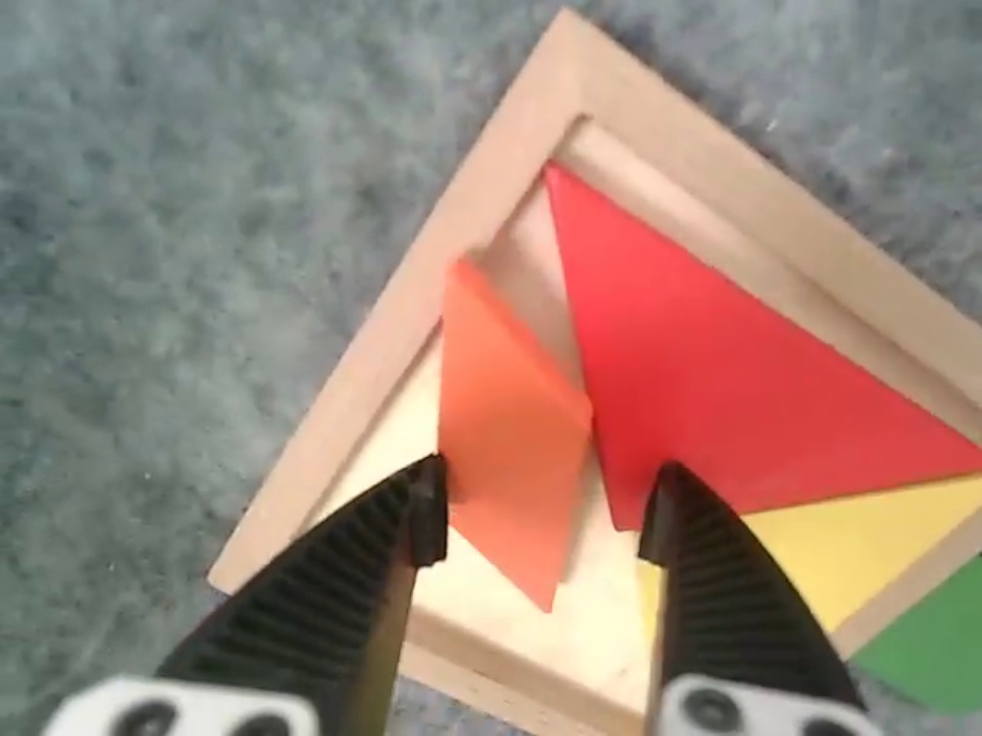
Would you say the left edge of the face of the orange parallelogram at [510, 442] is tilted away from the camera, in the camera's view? yes
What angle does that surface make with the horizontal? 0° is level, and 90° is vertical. 23°
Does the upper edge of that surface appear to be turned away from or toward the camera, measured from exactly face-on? toward
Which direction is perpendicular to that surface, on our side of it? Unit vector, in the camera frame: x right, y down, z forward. x=-0.37, y=0.55, z=-0.75
